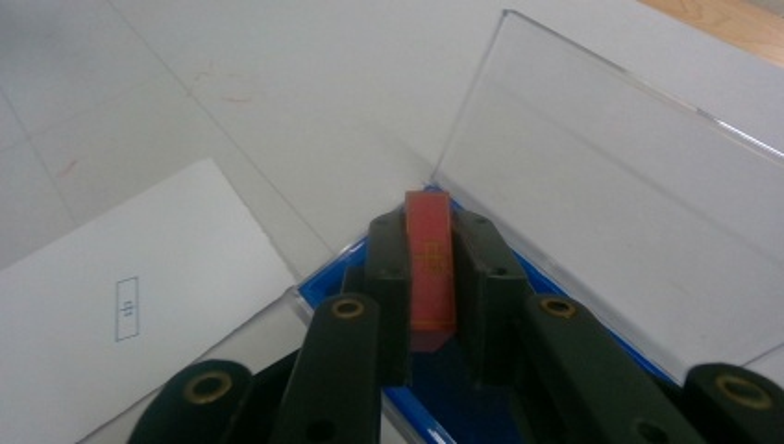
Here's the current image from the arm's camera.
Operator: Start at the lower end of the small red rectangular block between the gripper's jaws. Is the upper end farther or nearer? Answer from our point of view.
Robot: farther
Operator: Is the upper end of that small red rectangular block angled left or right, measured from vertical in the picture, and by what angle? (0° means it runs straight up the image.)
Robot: 2° left
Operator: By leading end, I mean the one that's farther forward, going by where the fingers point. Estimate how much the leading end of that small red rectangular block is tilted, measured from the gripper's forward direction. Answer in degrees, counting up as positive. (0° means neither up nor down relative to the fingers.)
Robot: 47
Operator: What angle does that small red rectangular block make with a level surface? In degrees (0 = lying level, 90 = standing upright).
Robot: 6°
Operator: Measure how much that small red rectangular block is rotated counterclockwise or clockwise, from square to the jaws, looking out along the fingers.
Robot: 0°
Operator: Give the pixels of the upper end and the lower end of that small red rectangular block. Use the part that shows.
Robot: [429, 191] and [435, 350]
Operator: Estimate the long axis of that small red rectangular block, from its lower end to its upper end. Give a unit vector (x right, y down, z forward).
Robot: x=0.00, y=-0.91, z=0.42
